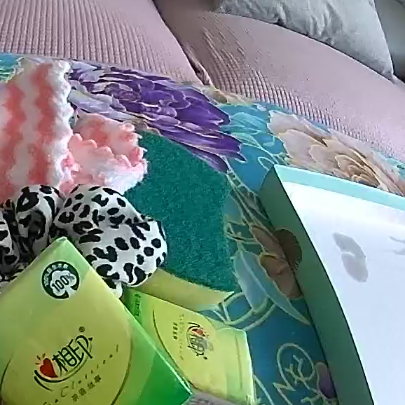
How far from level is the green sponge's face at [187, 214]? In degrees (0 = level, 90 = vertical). 14°
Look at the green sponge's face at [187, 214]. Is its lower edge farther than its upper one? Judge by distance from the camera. no
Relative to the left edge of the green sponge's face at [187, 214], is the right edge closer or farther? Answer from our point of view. farther
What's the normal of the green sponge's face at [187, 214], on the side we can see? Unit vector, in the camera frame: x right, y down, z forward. [0.58, -0.62, -0.53]
